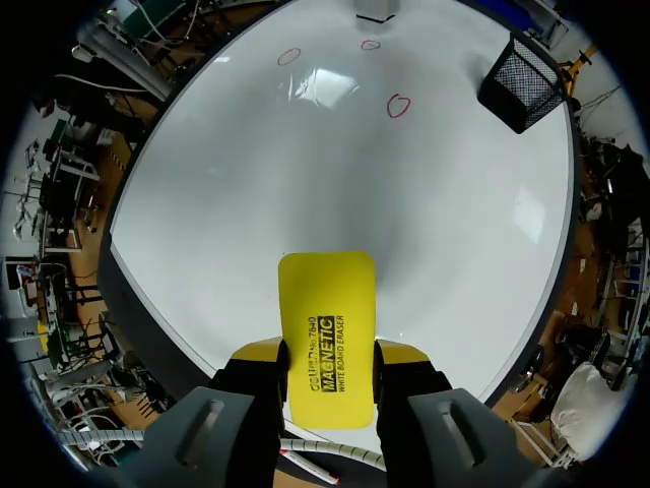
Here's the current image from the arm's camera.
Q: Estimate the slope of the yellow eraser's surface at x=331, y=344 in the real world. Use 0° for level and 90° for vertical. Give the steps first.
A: Normal (right, down, forward): (-0.08, -0.09, -0.99)
Up: (-0.14, -0.05, -0.99)
Result: 4°.
